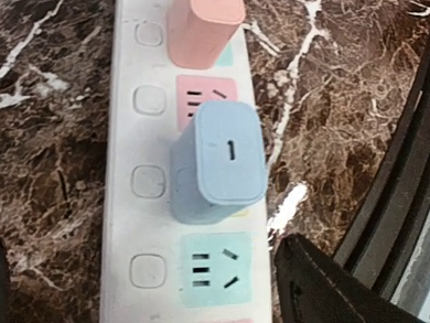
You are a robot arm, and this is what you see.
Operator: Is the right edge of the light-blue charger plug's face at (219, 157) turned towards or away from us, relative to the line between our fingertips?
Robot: Away
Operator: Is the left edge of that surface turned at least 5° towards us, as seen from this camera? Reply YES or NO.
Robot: YES
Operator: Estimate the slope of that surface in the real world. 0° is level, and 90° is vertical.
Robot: 2°
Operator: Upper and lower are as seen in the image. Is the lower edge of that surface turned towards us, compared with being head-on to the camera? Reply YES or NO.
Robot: YES
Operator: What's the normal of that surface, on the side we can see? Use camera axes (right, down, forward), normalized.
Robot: x=0.31, y=-0.32, z=-0.90
